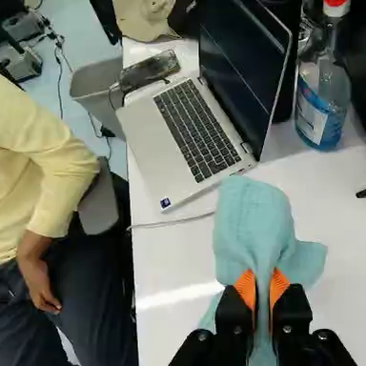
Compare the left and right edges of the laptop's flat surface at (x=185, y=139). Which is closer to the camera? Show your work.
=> Normal (right, down, forward): [-0.38, -0.50, -0.78]
Result: right
